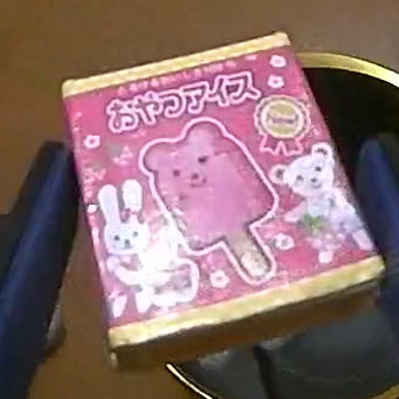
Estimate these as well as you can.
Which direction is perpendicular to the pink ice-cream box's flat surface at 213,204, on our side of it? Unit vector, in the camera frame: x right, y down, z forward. (-0.04, -0.47, -0.88)
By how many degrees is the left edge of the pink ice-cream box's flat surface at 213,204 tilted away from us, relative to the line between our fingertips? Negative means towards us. 1
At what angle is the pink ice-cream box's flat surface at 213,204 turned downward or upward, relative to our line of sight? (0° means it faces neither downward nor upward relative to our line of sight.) 28 deg upward
